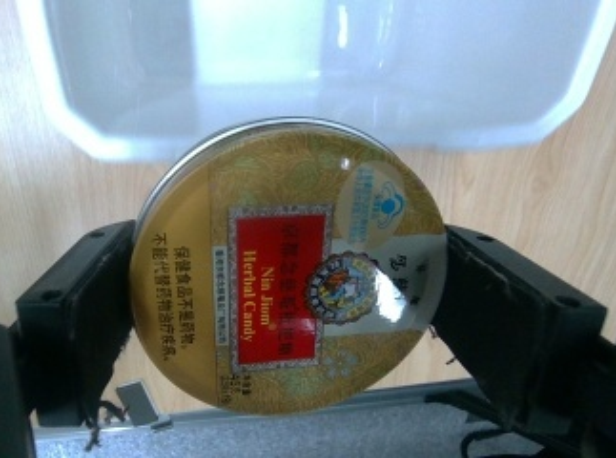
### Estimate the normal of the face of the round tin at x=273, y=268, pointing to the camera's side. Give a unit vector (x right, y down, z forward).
x=0.24, y=0.33, z=-0.91

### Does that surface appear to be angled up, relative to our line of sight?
No

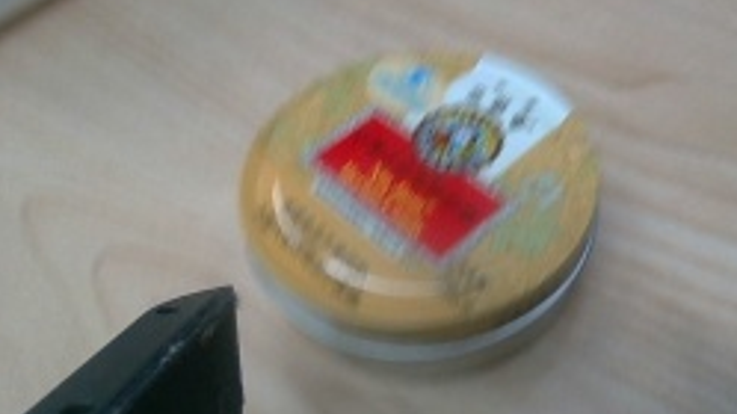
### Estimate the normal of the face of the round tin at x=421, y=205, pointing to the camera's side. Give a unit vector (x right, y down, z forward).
x=-0.14, y=-0.63, z=-0.77

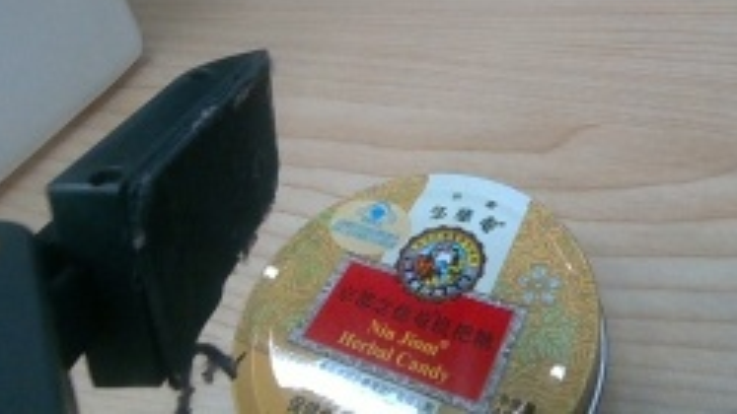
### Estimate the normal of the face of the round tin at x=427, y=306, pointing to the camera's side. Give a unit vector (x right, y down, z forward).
x=-0.23, y=-0.65, z=-0.72

